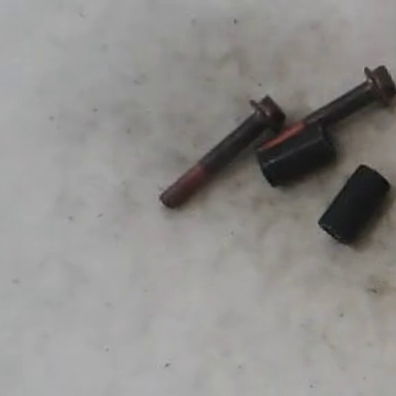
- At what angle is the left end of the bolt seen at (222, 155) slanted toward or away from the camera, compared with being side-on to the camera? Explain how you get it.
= Ends: left (165, 205); right (277, 105)
Axis, right to left (right, down, forward): (-0.72, 0.66, 0.22)
Result: Away by 9°.
